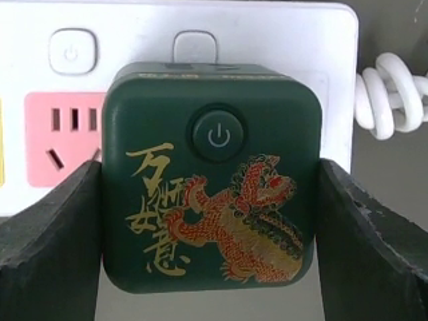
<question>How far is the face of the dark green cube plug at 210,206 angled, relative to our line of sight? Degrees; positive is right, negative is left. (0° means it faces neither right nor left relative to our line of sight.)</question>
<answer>7</answer>
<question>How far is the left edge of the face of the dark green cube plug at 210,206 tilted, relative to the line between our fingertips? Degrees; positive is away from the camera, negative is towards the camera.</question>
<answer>-7</answer>
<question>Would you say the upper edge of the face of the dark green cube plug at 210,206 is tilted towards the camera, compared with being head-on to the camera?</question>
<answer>yep</answer>
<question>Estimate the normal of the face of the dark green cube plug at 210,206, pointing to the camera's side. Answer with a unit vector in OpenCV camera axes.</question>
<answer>x=0.12, y=0.19, z=-0.98</answer>
